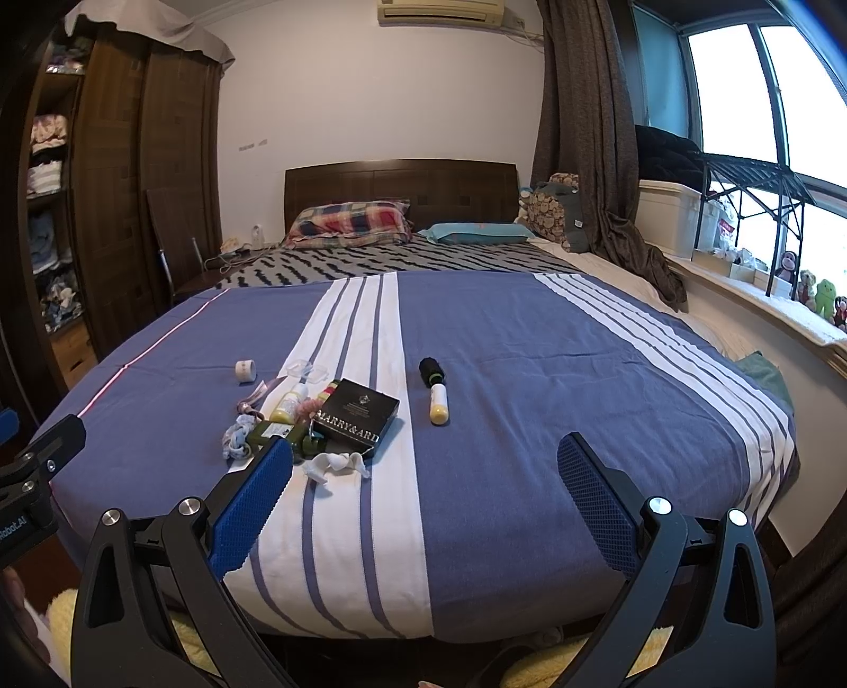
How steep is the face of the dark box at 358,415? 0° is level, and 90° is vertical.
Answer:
15 deg
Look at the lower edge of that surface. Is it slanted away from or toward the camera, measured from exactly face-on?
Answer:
Toward
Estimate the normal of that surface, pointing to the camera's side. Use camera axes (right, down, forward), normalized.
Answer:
[0.18, -0.79, -0.59]
